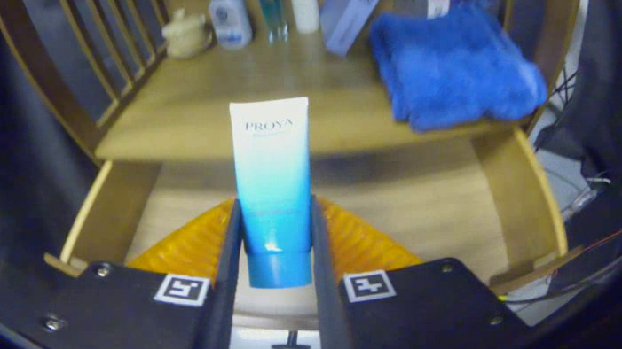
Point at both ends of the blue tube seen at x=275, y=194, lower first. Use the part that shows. x=282, y=287 and x=268, y=99
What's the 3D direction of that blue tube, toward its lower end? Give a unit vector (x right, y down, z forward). x=0.08, y=1.00, z=0.04
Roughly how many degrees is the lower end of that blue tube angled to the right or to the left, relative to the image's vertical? Right by 4 deg.
